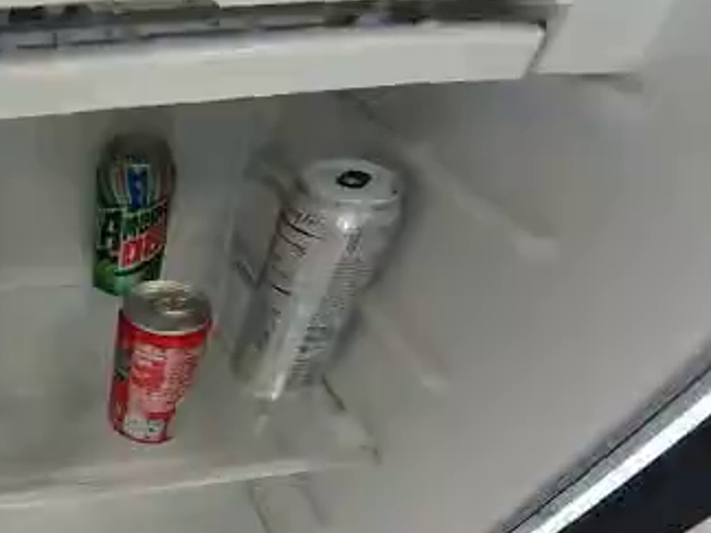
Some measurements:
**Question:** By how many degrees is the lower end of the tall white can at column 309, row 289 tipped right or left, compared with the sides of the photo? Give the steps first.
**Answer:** Ends: lower column 264, row 401; upper column 361, row 158
Result: Left by 22 degrees.

